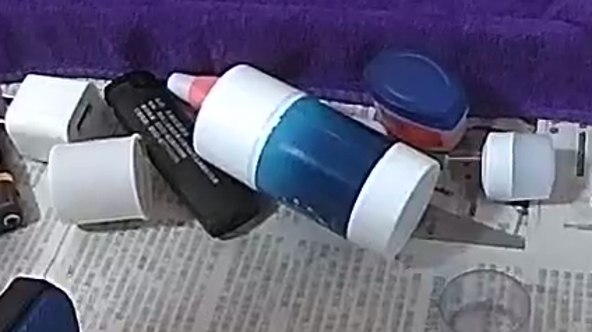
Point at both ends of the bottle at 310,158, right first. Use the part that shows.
420,218 and 201,96
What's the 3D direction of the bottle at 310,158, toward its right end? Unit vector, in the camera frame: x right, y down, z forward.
[0.82, 0.46, -0.33]
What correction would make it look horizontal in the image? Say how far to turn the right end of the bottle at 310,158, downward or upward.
Turn it up by 29°
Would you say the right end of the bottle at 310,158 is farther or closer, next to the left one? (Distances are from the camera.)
Closer
